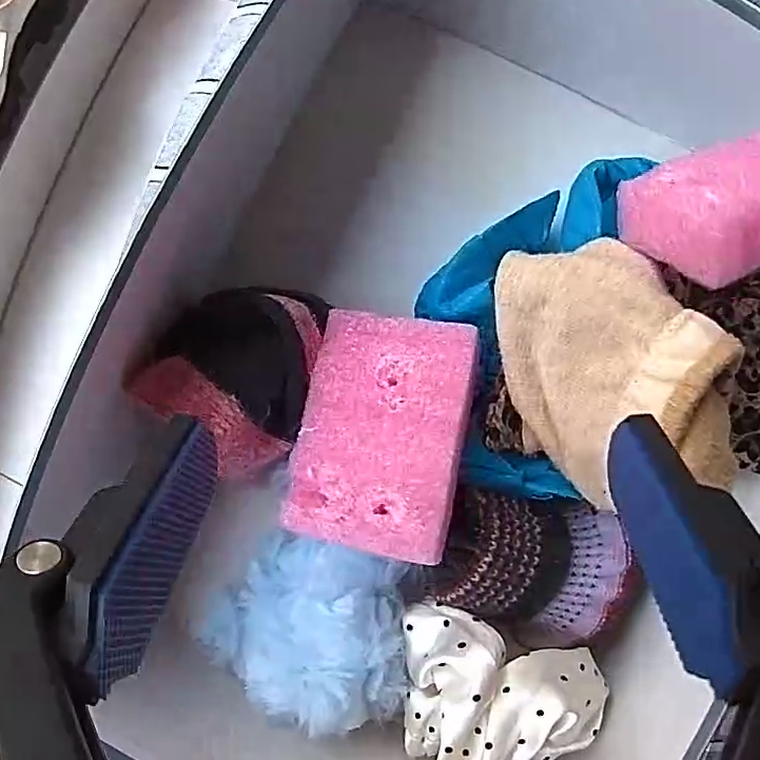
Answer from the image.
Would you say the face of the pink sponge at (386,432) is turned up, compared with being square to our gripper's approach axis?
yes
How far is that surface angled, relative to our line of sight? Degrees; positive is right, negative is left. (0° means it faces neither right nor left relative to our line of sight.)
-6
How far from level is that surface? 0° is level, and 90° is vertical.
19°
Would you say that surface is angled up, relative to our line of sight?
yes
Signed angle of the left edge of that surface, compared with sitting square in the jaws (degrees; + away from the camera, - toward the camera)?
5
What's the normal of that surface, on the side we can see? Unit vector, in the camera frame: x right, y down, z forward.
[-0.11, -0.27, -0.96]
